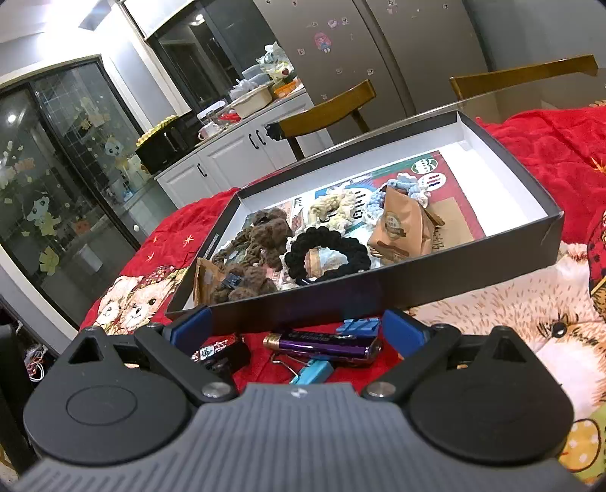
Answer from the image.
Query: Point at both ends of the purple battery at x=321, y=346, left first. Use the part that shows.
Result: x=263, y=339 and x=380, y=351
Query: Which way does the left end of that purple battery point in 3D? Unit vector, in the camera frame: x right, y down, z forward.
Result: [-0.82, 0.09, 0.56]
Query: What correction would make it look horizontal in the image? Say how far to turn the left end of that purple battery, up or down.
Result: turn it 6° down
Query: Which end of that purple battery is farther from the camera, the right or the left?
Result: left
